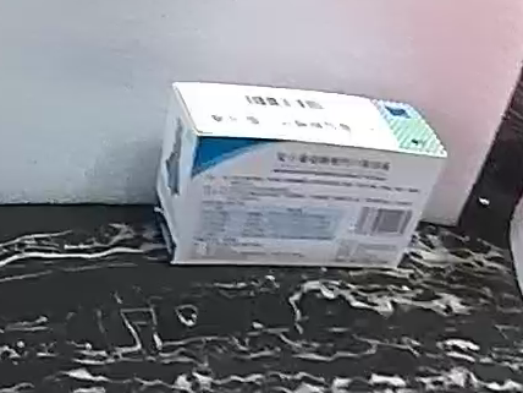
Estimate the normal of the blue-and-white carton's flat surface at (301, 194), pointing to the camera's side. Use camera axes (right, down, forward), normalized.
x=0.28, y=0.61, z=-0.74
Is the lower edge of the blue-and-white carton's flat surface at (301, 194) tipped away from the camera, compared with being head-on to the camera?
Yes.
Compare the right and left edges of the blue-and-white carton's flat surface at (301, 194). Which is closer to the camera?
The left edge.
